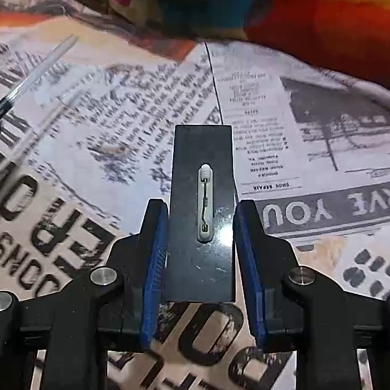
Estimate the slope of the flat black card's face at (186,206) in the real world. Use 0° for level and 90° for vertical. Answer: 11 deg.
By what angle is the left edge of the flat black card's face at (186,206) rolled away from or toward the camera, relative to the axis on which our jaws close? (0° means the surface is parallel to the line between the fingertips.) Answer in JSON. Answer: {"direction": "toward", "degrees": 1}
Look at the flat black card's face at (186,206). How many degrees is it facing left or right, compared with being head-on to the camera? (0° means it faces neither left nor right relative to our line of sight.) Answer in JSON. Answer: {"direction": "none", "degrees": 0}
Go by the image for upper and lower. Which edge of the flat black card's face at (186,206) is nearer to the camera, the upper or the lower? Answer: Lower.
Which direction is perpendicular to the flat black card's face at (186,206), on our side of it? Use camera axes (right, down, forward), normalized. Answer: (0.02, -0.40, -0.92)
